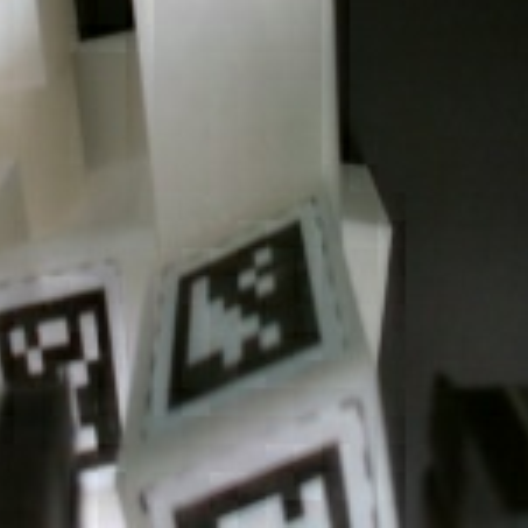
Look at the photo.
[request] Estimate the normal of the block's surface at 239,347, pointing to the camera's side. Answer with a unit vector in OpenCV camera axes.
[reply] x=-0.25, y=-0.84, z=-0.48
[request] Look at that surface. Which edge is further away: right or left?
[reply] Left.
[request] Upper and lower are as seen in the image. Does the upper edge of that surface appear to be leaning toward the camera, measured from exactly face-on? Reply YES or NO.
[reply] NO
